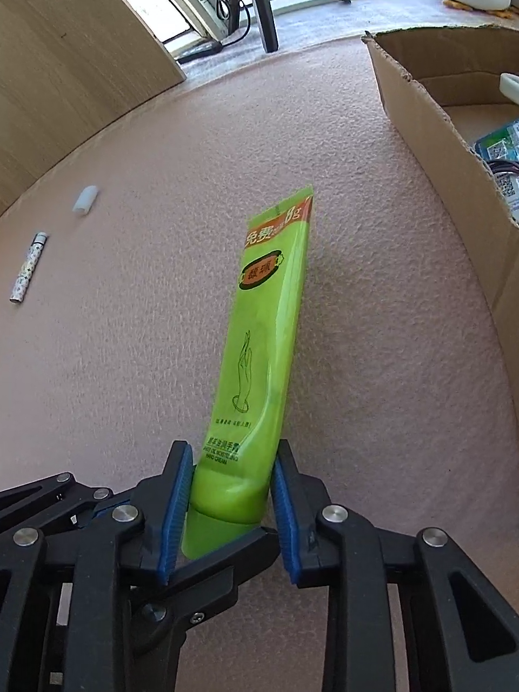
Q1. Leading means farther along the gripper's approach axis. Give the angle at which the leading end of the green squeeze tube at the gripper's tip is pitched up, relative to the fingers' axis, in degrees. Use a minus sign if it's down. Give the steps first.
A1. Ends: upper (285,182); lower (214,563)
Axis, lower to upper (right, down, forward): [0.17, -0.94, 0.30]
Fingers: [-0.09, -0.20, 0.98]
Result: 62

